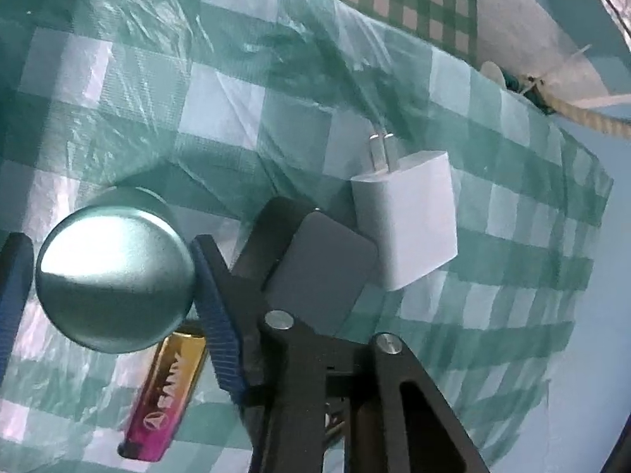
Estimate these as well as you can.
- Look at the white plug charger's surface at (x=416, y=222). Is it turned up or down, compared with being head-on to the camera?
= Down
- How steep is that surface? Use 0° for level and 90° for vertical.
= 1°
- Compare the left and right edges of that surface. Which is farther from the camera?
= Right
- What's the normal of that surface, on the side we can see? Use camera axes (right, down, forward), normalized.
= (0.43, 0.19, -0.88)
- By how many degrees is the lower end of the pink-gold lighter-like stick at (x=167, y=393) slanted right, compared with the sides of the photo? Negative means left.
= -23
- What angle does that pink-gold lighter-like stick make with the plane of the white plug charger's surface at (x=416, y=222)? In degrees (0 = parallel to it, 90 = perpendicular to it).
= 1°
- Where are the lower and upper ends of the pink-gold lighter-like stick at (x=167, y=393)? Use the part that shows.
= (x=135, y=461) and (x=195, y=323)
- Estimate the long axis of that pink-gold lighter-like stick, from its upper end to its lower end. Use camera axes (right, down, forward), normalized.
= (-0.28, 0.96, 0.05)
